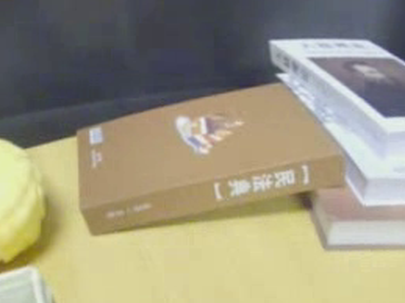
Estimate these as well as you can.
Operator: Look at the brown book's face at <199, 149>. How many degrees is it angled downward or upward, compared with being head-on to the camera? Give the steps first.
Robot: Normal (right, down, forward): [-0.19, -0.80, -0.56]
Result: Upward by 55 degrees.
